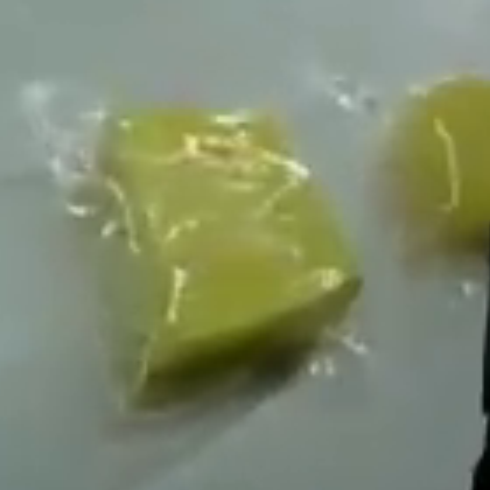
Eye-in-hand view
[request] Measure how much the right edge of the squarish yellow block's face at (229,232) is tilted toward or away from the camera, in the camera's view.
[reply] 28 deg away
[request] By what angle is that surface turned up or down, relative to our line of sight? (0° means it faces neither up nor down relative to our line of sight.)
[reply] 30 deg up
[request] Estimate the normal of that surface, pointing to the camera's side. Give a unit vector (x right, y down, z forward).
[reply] [0.44, -0.45, -0.78]
